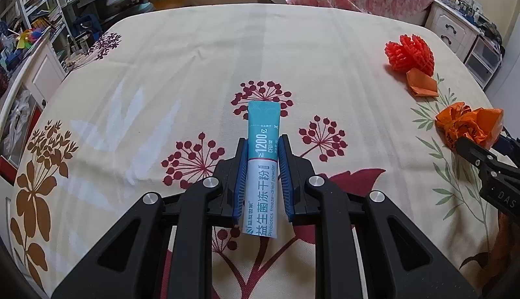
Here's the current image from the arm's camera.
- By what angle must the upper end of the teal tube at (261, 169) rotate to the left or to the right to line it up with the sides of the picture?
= turn it left by 2 degrees
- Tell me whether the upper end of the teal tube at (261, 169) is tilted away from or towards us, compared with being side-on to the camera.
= away
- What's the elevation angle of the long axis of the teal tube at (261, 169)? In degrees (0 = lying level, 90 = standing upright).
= 3 degrees
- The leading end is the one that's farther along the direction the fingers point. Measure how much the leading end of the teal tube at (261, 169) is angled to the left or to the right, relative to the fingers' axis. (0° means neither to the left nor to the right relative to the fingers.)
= right by 2 degrees
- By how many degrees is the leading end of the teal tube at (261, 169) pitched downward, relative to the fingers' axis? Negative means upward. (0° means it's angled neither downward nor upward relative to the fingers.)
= -34
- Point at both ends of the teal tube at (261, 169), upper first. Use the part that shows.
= (264, 101) and (259, 237)
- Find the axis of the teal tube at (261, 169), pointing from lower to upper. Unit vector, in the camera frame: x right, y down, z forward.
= [0.04, -0.91, 0.42]
